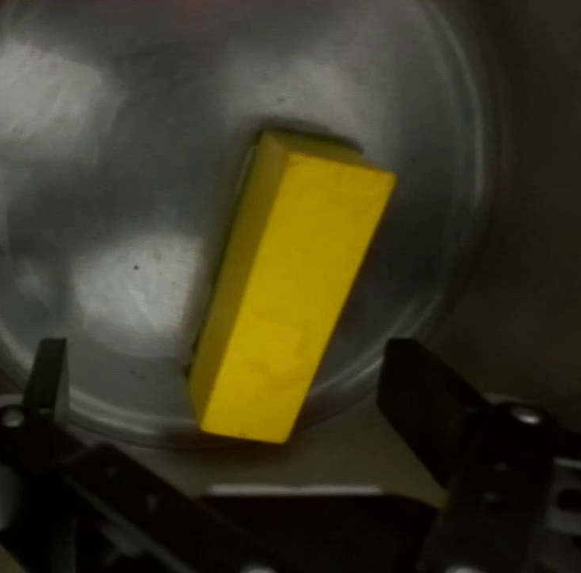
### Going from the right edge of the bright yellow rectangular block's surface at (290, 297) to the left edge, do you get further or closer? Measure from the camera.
closer

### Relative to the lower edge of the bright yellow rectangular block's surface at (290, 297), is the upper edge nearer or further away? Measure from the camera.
nearer

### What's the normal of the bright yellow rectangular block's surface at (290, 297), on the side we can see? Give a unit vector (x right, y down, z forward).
x=0.23, y=0.44, z=-0.87

